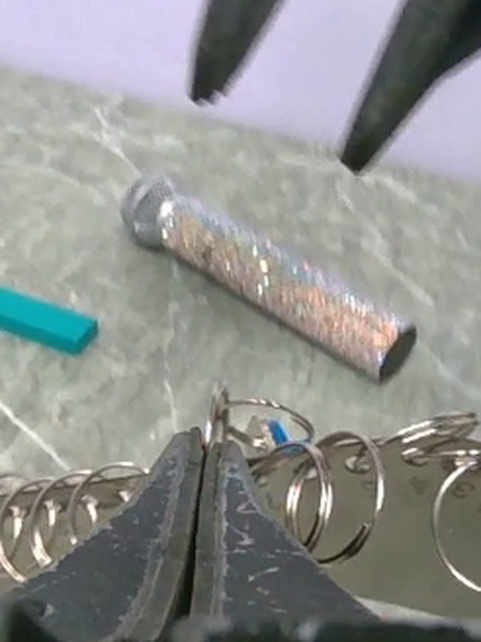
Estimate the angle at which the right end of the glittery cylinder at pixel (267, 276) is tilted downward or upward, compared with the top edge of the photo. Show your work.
Ends: right (405, 359); left (127, 193)
Result: 31 deg downward.
